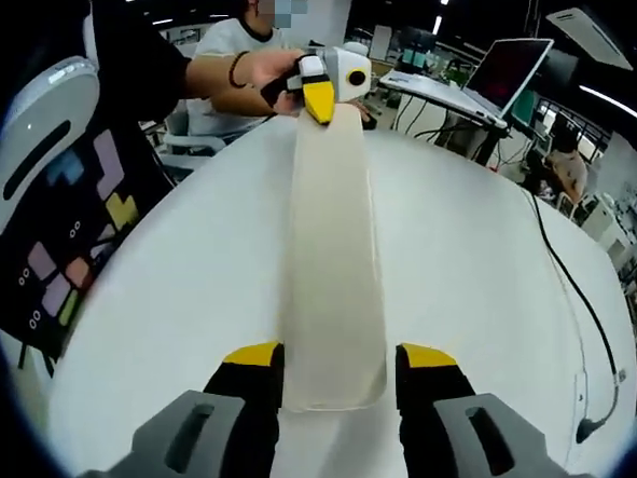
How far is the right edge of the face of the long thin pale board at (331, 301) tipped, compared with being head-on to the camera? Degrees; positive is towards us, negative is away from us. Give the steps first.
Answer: Normal (right, down, forward): (0.01, -0.46, -0.89)
Result: -3
